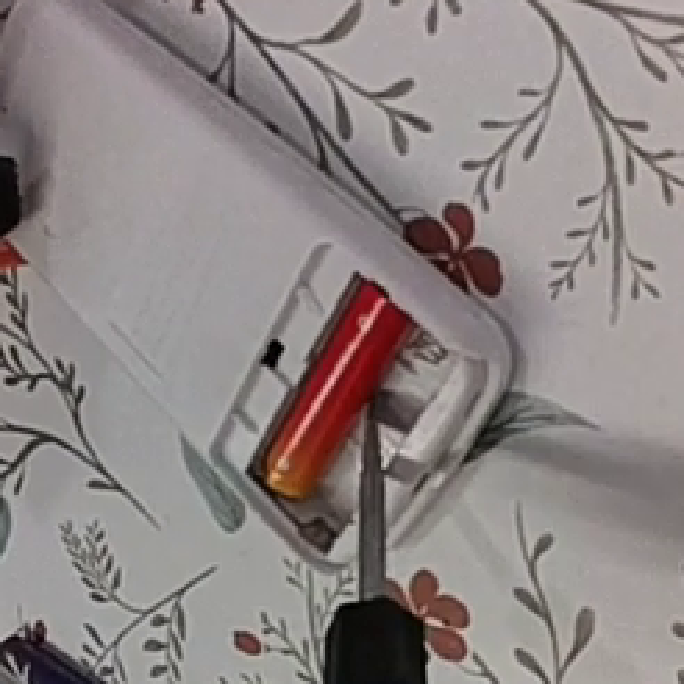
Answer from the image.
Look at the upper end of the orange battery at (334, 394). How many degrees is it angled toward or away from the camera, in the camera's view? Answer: Toward by 29 degrees
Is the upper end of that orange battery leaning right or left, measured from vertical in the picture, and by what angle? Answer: Right by 29 degrees
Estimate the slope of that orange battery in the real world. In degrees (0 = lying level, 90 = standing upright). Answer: 1 degree
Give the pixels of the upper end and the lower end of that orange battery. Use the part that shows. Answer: (390, 293) and (279, 495)
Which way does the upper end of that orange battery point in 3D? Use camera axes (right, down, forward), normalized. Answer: x=0.43, y=-0.80, z=-0.43
